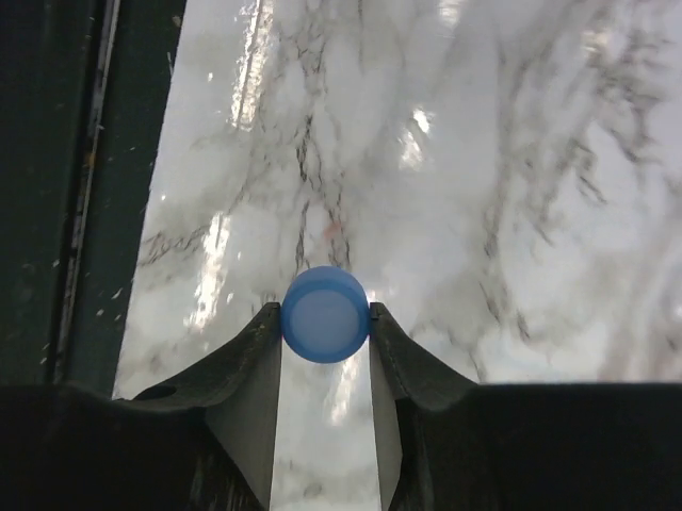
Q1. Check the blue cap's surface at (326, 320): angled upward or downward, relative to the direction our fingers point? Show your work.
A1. Normal (right, down, forward): (0.01, 0.15, -0.99)
Fingers: (0.00, -0.76, 0.65)
Result: up

